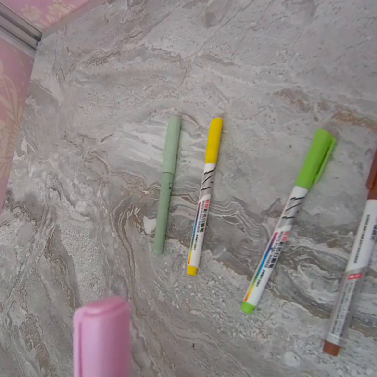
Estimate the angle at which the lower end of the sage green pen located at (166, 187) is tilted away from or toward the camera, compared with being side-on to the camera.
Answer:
toward the camera by 14 degrees
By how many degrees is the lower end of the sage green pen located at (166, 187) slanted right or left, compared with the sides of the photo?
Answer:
left by 7 degrees
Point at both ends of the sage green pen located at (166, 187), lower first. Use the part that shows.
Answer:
(158, 254) and (175, 115)
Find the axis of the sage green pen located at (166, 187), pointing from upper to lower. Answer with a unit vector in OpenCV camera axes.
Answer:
(-0.10, 0.97, -0.23)
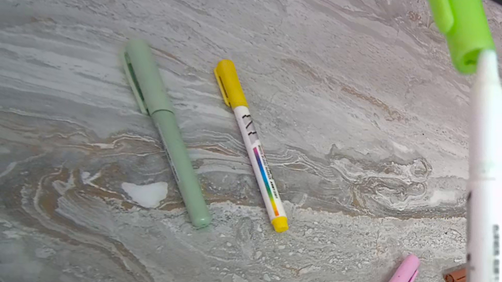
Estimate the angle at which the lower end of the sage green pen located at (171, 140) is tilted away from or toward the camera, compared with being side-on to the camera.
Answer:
toward the camera by 36 degrees
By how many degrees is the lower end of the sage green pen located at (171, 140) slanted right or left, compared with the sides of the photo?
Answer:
right by 23 degrees
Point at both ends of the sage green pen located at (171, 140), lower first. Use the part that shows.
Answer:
(207, 226) and (129, 38)
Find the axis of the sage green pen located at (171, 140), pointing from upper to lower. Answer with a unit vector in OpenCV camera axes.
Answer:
(0.28, 0.79, -0.54)
